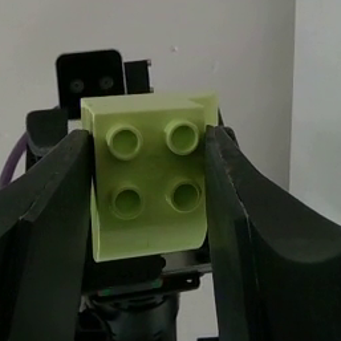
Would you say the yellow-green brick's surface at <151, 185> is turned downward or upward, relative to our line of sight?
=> Downward.
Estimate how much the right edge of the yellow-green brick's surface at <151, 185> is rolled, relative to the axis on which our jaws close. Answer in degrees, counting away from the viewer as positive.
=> 10
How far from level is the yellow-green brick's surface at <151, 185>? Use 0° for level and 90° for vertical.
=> 82°.
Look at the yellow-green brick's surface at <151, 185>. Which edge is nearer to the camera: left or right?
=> The left edge.
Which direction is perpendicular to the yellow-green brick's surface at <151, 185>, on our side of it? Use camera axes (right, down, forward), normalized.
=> [0.17, 0.23, -0.96]
